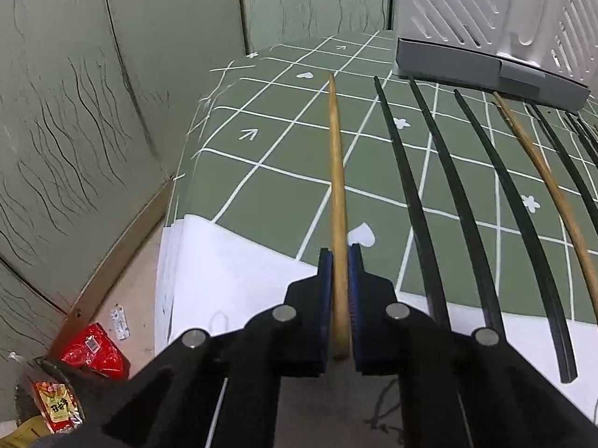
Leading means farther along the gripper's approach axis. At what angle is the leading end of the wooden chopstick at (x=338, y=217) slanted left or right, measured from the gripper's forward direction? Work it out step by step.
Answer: Ends: upper (x=332, y=72); lower (x=343, y=360)
Axis, lower to upper (right, down, forward): x=0.06, y=-0.79, z=0.61
Fingers: x=0.11, y=-0.38, z=0.92
Result: 1 degree left
